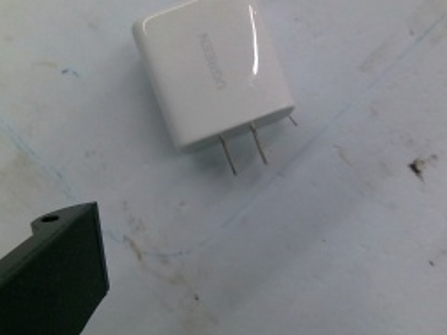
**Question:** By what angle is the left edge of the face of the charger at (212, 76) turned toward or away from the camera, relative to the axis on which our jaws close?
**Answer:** toward the camera by 2 degrees

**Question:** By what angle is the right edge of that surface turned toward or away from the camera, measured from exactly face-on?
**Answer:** toward the camera by 3 degrees

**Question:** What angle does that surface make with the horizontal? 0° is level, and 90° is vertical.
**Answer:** 1 degree

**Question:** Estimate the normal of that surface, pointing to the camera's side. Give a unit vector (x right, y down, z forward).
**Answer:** x=-0.04, y=-0.07, z=-1.00

